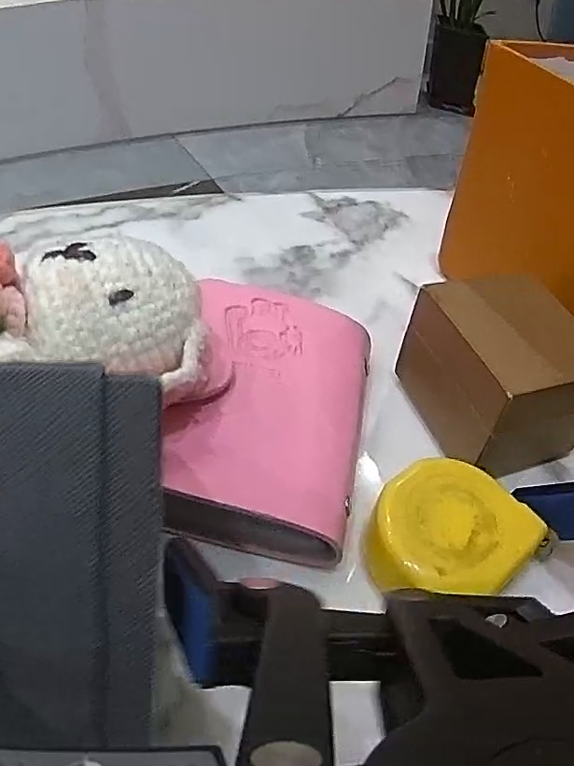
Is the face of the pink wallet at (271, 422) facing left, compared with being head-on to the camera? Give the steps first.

Normal (right, down, forward): (0.16, -0.70, -0.69)
Result: no

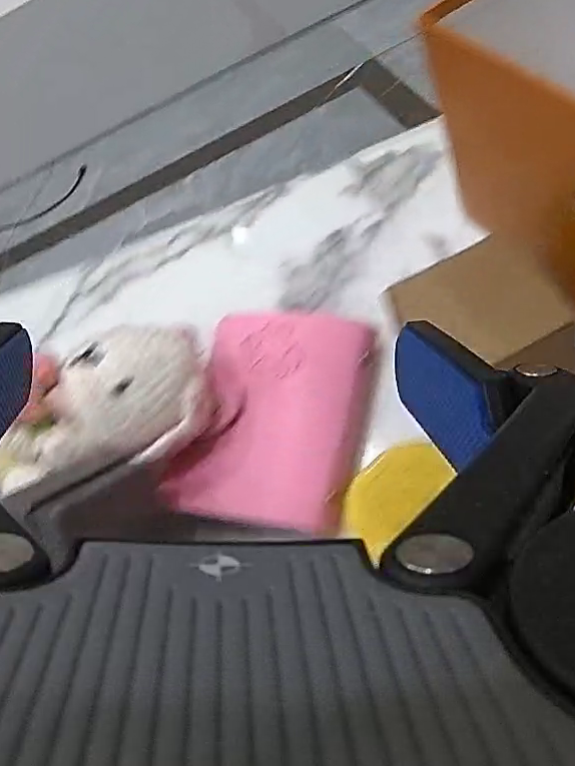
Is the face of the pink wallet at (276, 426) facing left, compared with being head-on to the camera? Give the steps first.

Normal (right, down, forward): (-0.27, -0.54, -0.79)
Result: yes

